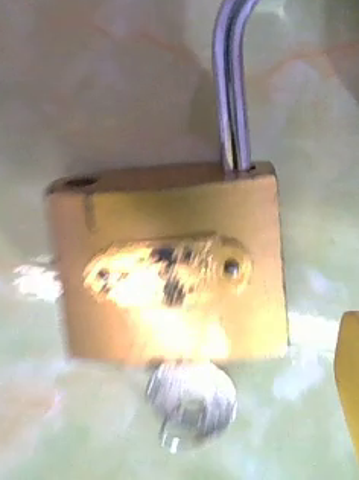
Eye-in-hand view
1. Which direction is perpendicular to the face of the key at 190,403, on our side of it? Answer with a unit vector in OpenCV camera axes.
(-0.06, 0.38, -0.92)
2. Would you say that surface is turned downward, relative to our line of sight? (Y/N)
Y
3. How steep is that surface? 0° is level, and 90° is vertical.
0°
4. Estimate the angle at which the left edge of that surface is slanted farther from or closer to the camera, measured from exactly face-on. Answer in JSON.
{"direction": "farther", "degrees": 4}
